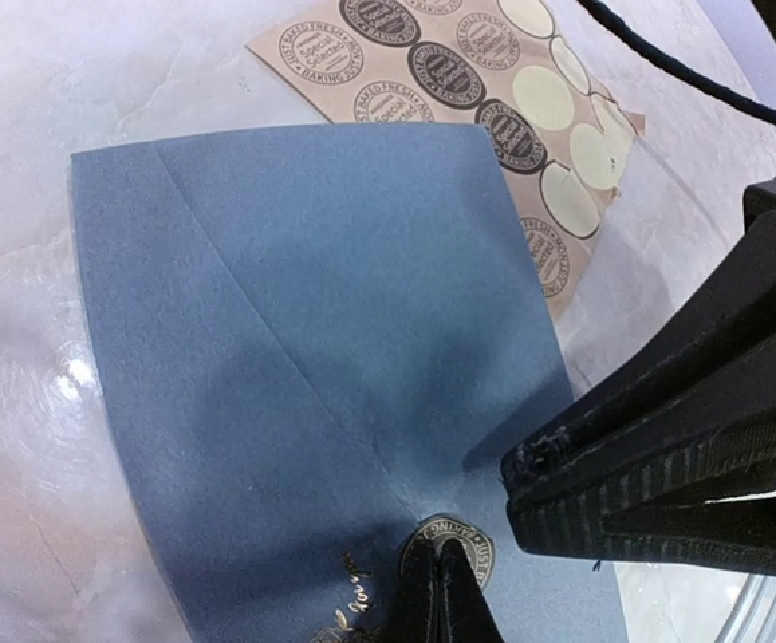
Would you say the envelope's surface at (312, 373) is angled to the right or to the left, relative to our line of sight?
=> Right.
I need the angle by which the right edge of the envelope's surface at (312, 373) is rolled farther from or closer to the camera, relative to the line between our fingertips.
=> Farther by 29 degrees.
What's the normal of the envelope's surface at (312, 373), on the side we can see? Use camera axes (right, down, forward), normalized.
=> [0.40, -0.20, -0.89]
